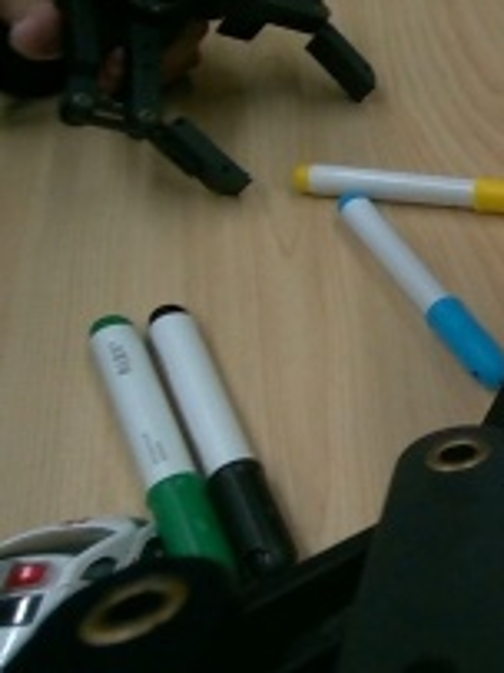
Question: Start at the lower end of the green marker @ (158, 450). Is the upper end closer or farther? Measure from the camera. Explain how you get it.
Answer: Ends: upper (107, 316); lower (209, 583)
Axis, lower to upper (right, down, forward): x=-0.30, y=-0.67, z=0.68
Result: farther

